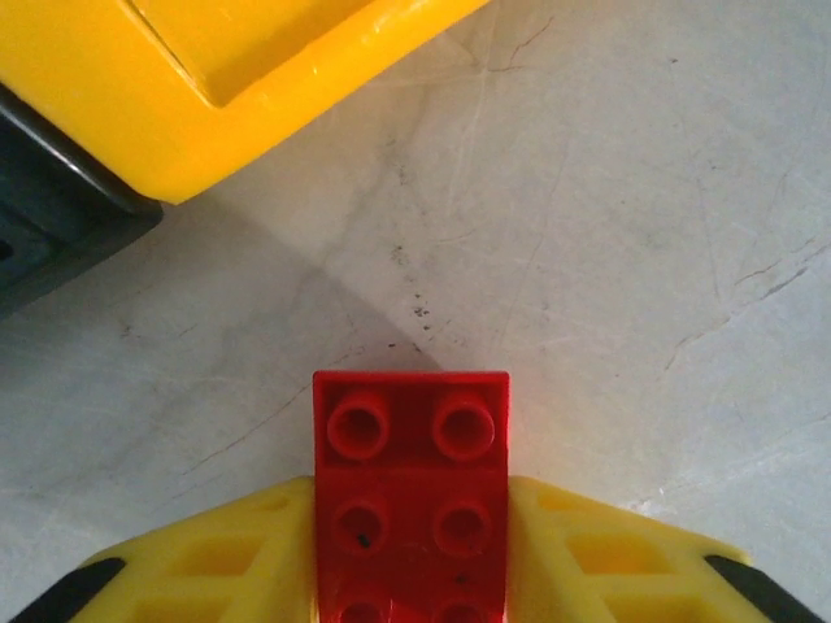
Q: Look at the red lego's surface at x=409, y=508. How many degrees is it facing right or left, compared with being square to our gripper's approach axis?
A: left by 2 deg
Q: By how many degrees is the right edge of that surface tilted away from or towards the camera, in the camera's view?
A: towards by 1 deg
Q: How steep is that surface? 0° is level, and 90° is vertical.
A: 5 deg
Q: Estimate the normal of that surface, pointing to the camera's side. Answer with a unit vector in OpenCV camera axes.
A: (-0.01, 0.02, -1.00)
